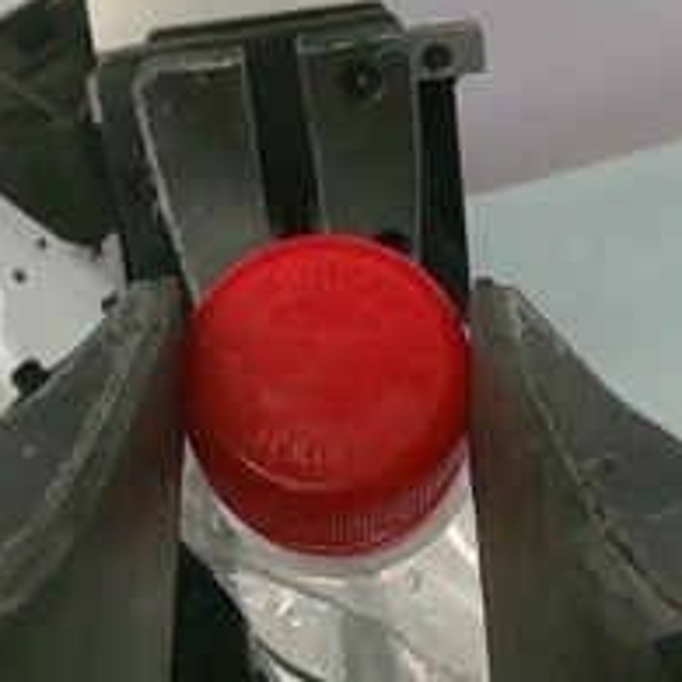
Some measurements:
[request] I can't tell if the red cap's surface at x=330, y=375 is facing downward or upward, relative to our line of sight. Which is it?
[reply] up
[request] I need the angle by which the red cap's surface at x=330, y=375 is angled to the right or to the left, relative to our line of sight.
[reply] 0 degrees
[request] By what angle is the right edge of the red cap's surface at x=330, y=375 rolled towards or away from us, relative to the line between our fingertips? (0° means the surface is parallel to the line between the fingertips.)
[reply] 1 degree away
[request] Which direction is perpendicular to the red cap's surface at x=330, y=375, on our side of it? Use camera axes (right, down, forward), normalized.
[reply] x=0.01, y=-0.22, z=-0.97
